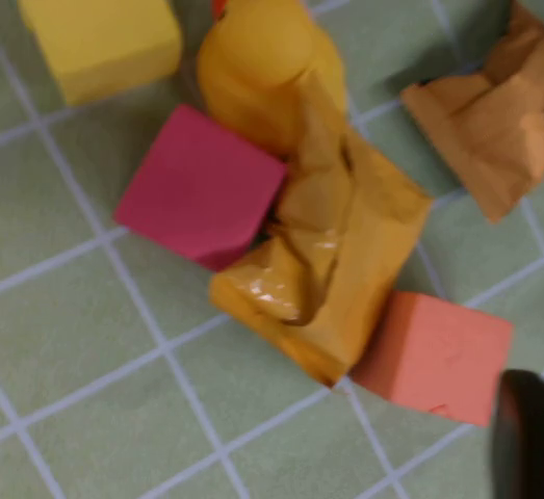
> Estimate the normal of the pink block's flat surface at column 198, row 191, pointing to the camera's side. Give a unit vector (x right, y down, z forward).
(0.17, 0.00, -0.99)
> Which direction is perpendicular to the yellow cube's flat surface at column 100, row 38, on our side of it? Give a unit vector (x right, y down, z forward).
(0.20, -0.04, -0.98)
